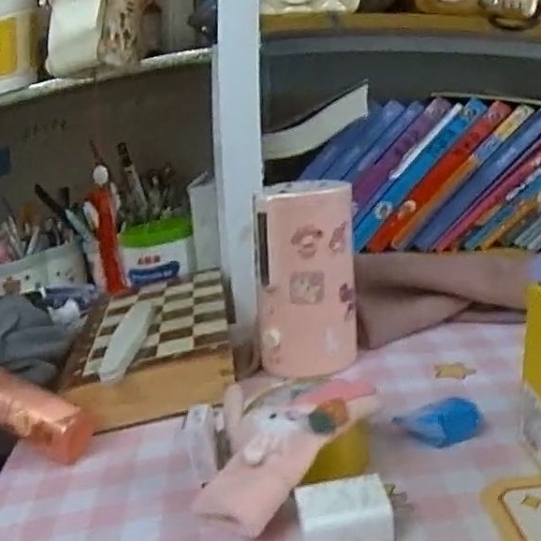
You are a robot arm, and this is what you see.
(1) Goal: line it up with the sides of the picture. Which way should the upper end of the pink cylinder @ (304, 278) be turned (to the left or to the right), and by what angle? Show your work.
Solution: Ends: upper (302, 181); lower (309, 376)
Result: turn it right by 2°
